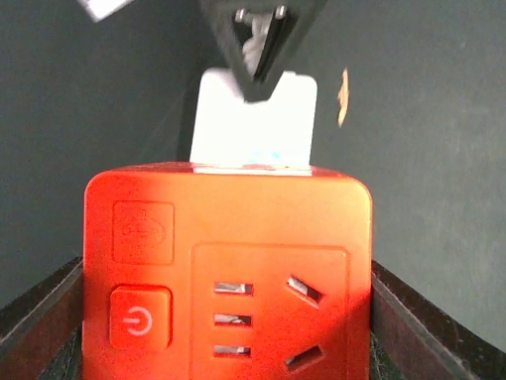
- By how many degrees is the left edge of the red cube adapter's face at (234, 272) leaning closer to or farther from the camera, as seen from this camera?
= Farther by 3°
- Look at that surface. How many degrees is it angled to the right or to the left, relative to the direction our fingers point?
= Left by 4°
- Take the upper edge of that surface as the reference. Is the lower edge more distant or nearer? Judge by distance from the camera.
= More distant
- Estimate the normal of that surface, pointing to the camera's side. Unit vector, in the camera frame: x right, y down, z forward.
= (0.01, 0.10, -1.00)
